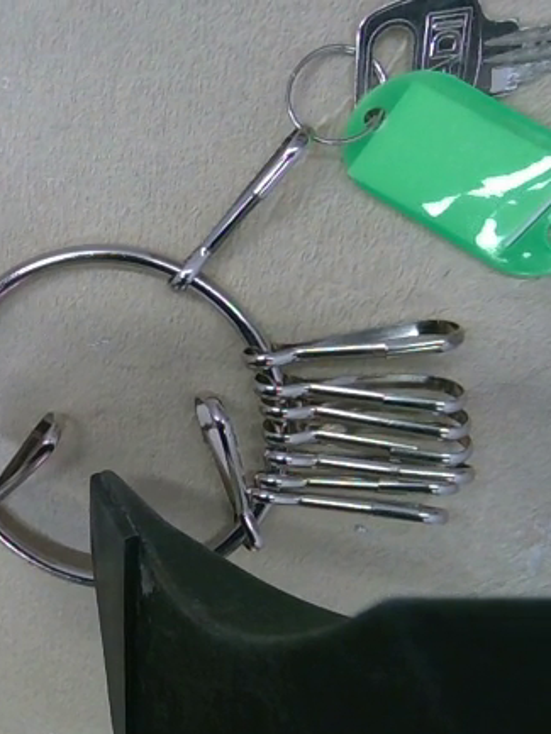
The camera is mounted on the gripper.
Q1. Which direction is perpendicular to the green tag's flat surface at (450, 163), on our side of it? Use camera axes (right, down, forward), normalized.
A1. x=-0.06, y=0.32, z=-0.95

